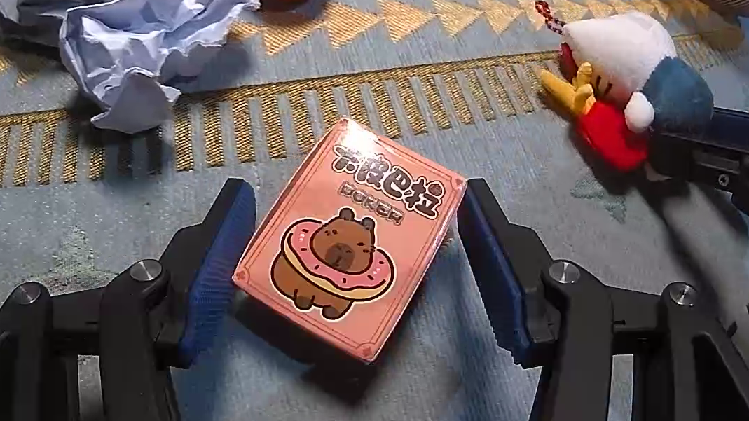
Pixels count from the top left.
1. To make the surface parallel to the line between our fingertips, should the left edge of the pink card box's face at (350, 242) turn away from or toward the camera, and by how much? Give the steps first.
Normal (right, down, forward): [0.10, -0.27, -0.96]
Line between the fingertips: [1.00, -0.01, 0.07]
Result: Turn it 2 degrees away from the camera.
